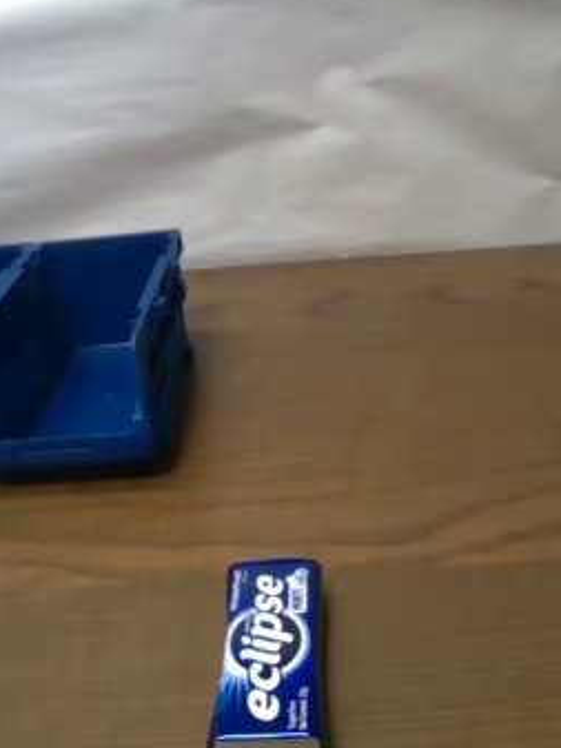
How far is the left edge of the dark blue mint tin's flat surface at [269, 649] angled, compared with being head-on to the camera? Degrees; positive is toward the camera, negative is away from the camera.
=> -3
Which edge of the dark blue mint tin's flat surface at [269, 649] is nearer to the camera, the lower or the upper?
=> Lower.
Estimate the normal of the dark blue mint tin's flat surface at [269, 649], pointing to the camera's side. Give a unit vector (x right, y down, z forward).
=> [-0.03, -0.85, -0.52]
